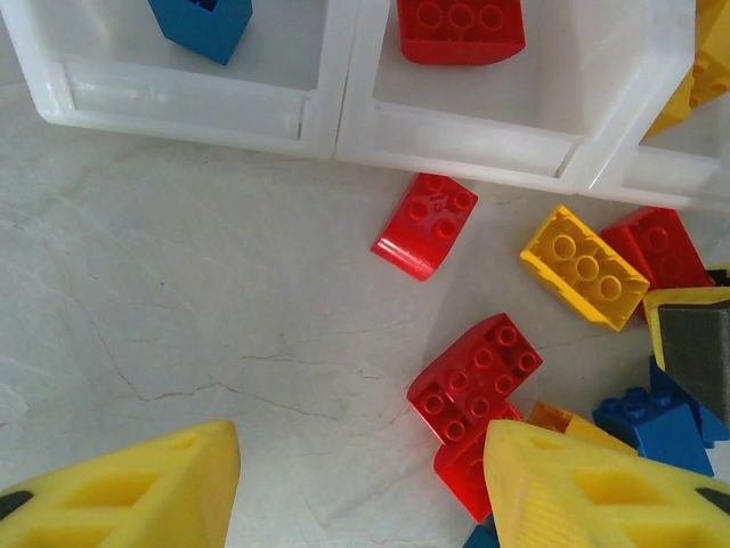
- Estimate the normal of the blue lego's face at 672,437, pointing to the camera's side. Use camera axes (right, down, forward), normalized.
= x=0.15, y=-0.05, z=-0.99
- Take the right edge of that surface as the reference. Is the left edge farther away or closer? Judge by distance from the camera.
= closer
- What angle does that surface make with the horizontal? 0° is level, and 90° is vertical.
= 1°
